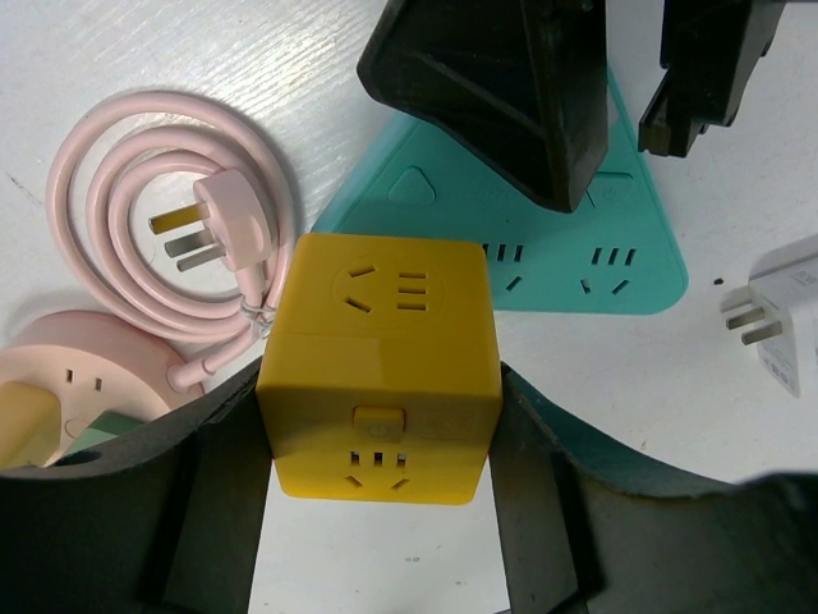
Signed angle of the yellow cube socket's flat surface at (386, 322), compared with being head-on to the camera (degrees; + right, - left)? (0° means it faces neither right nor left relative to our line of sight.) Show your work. Normal (right, down, forward): (0.05, -0.70, -0.71)
Result: 2
